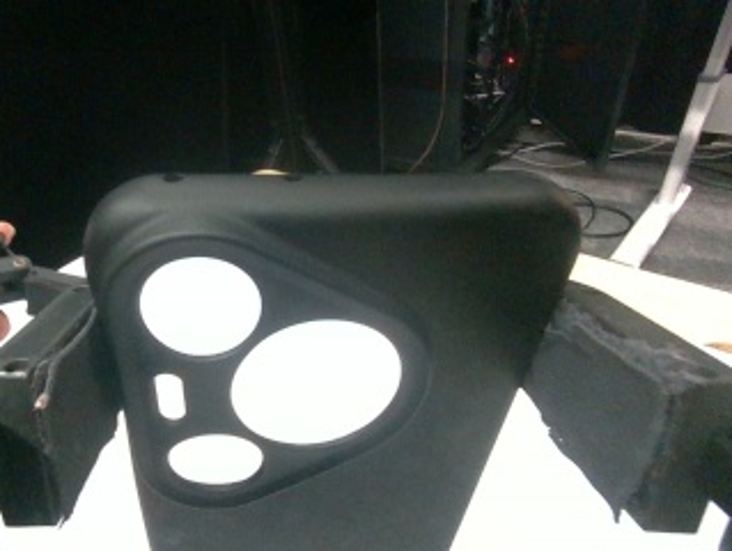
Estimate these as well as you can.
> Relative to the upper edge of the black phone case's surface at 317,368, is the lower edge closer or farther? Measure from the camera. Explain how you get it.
Normal (right, down, forward): (0.27, 0.44, -0.86)
Result: farther
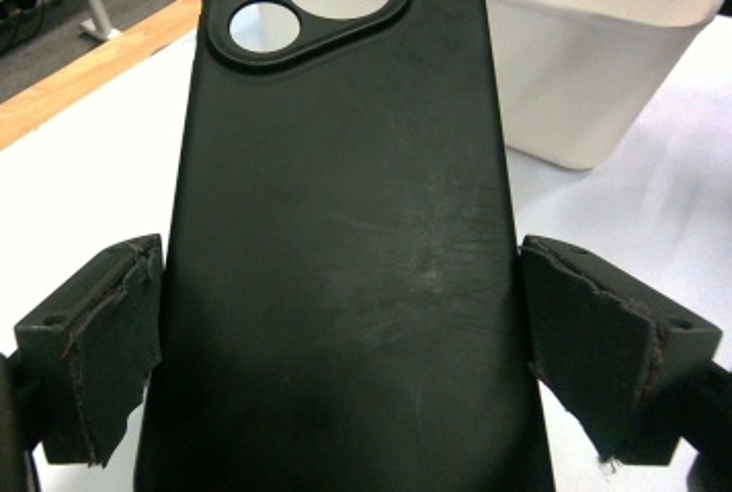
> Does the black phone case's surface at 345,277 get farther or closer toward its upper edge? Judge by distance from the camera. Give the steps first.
Normal (right, down, forward): (0.11, -0.32, -0.94)
Result: farther
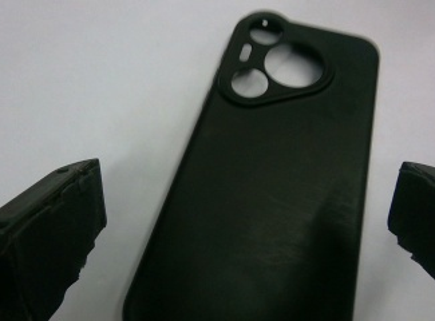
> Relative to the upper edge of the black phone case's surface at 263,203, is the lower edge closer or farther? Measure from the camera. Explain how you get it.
Normal (right, down, forward): (0.01, -0.42, -0.91)
Result: closer
